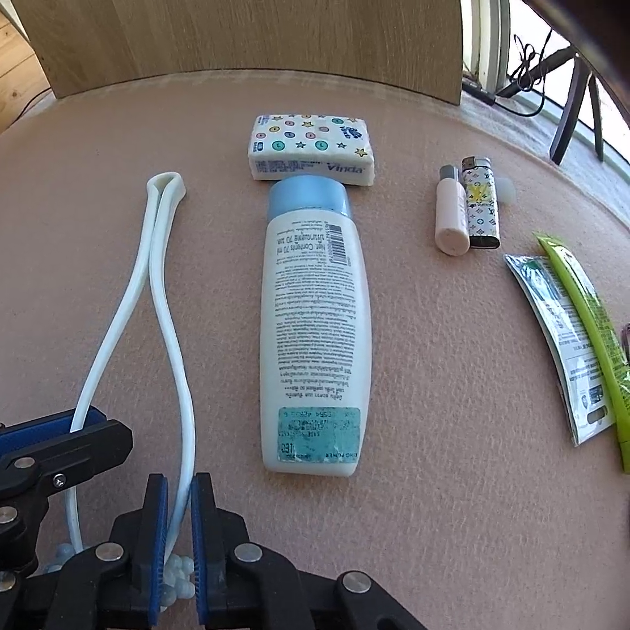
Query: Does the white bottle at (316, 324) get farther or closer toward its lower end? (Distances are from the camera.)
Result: Closer.
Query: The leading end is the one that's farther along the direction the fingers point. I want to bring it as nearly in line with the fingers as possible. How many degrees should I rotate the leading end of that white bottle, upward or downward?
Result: Turn it down by 63 deg.
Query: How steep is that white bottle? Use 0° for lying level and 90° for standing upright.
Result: 5 deg.
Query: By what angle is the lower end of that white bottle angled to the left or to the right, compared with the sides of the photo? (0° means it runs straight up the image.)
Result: Right by 3 deg.
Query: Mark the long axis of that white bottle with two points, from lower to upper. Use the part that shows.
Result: (314, 474) and (300, 175)
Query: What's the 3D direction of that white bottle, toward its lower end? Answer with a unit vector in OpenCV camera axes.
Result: (0.03, 0.90, -0.43)
